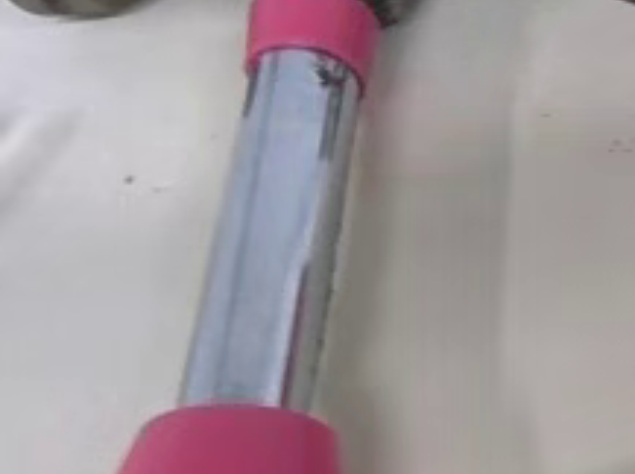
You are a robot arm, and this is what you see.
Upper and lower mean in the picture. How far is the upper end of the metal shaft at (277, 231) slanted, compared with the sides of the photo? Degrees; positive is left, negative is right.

-11

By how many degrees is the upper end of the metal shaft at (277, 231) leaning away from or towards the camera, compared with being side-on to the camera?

33° away

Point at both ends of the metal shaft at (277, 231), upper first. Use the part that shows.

(312, 51) and (242, 412)

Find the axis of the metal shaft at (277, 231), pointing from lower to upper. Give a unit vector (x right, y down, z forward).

x=0.14, y=-0.83, z=0.54

